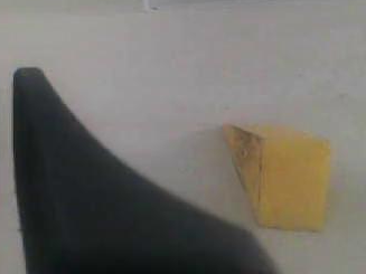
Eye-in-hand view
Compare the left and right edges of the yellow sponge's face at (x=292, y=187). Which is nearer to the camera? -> Left.
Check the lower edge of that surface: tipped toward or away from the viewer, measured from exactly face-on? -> Away.
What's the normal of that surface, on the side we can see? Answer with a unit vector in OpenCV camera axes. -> x=0.09, y=0.40, z=-0.91
